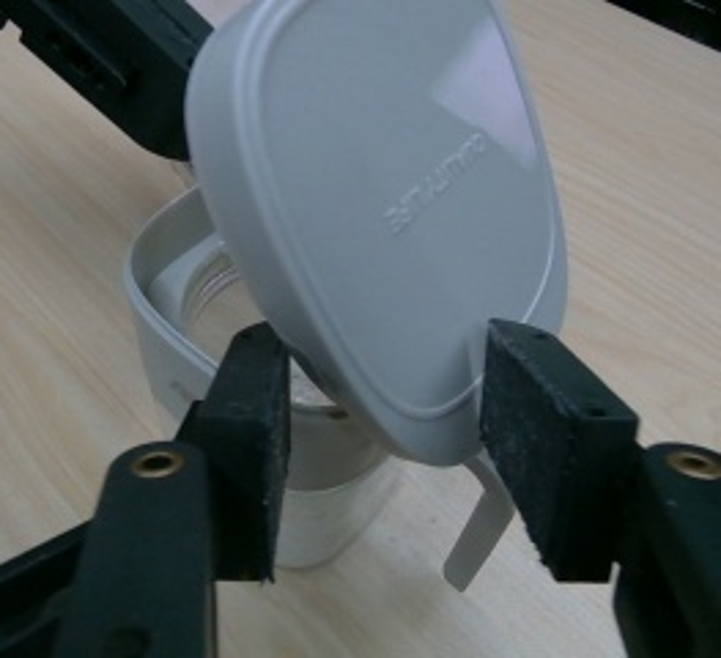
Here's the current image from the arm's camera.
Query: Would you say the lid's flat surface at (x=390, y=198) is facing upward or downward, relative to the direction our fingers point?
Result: Upward.
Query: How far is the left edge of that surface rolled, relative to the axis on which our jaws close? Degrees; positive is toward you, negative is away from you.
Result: 38
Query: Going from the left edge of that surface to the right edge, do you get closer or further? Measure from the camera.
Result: Further.
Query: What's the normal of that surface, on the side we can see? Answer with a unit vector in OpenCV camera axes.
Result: [0.66, -0.05, -0.75]
